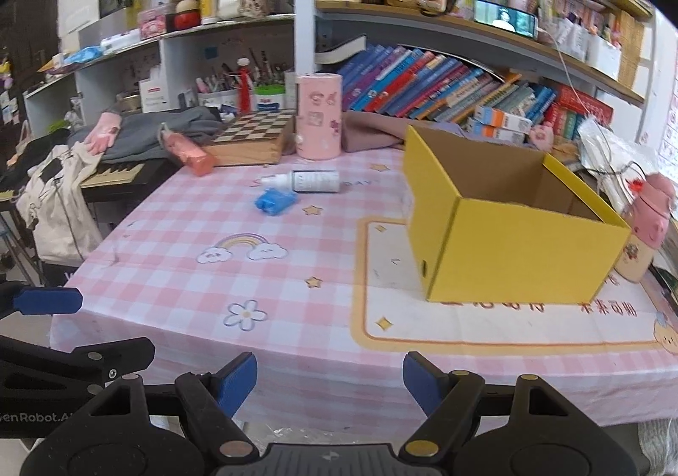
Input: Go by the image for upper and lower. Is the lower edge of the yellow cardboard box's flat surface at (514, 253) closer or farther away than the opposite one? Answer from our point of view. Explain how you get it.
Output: Normal (right, down, forward): [-0.01, 0.60, -0.80]
Result: Farther away.
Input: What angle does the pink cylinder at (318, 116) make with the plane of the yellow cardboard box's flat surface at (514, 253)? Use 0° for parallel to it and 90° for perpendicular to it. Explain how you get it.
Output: Ends: upper (320, 73); lower (317, 159)
Axis, lower to upper (right, down, forward): [0.06, -0.82, -0.57]
Other normal: [-0.01, 0.60, -0.80]
Result: 2°.
